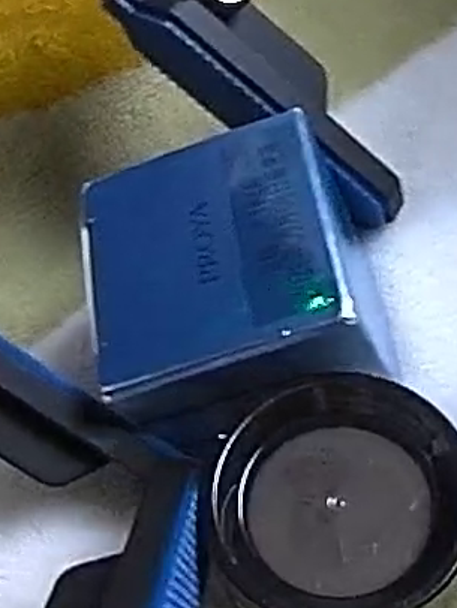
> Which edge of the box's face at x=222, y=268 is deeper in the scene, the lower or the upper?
upper
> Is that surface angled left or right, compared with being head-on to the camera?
left
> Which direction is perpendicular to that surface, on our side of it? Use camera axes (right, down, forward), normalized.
[-0.29, -0.50, -0.81]
